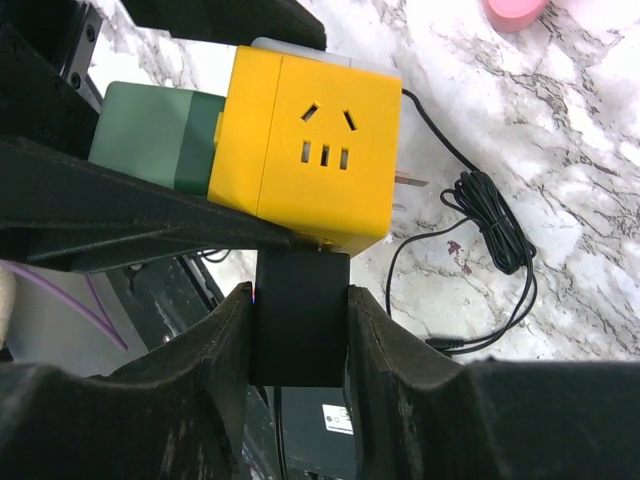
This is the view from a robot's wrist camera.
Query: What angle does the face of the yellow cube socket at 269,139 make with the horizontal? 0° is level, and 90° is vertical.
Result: 46 degrees
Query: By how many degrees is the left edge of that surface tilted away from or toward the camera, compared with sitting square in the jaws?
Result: 11 degrees toward
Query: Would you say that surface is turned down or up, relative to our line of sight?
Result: Up
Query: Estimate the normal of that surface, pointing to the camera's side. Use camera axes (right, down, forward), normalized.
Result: [0.17, -0.19, -0.97]
